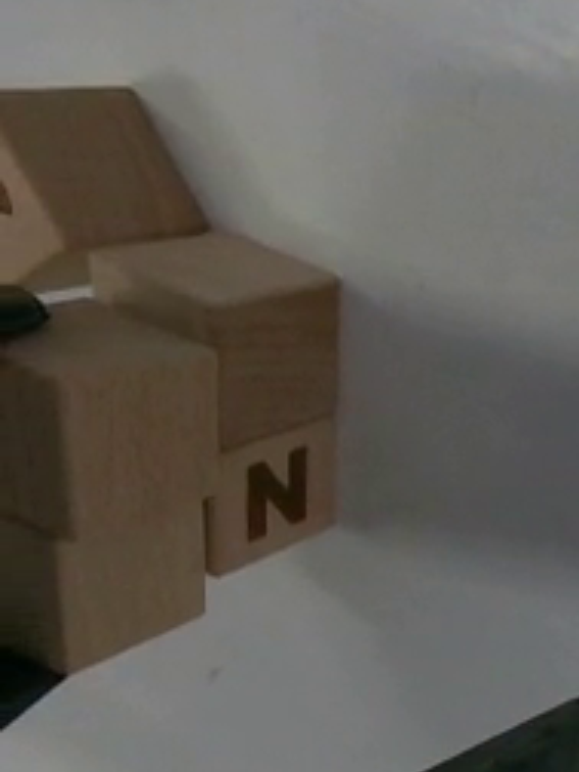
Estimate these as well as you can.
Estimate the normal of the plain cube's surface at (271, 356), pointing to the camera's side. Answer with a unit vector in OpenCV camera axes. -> (0.70, 0.34, -0.63)
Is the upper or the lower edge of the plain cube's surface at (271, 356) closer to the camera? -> Upper.
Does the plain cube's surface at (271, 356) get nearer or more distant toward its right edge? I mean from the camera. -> More distant.
